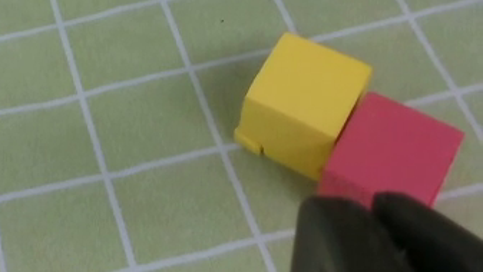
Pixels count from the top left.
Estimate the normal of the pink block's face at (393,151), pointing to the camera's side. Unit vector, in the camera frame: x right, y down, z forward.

[0.08, -0.47, -0.88]

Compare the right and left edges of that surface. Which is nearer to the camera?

The left edge

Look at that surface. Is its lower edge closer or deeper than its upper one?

Closer

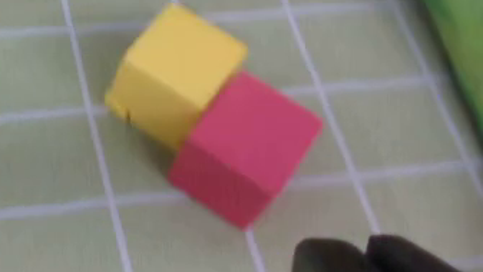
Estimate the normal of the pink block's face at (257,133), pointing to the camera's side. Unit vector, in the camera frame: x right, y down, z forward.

[0.29, -0.47, -0.83]

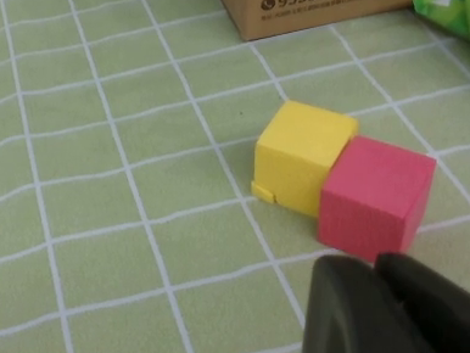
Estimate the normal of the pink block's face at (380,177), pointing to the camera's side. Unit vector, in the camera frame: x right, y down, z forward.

[-0.01, -0.68, -0.73]

